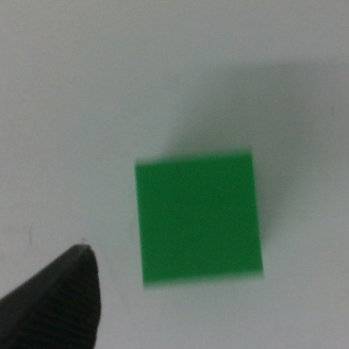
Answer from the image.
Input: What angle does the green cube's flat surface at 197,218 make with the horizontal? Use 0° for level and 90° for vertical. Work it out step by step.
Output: Normal (right, down, forward): x=-0.06, y=-0.11, z=-0.99
Up: x=-0.07, y=-0.06, z=-1.00
Result: 3 degrees.
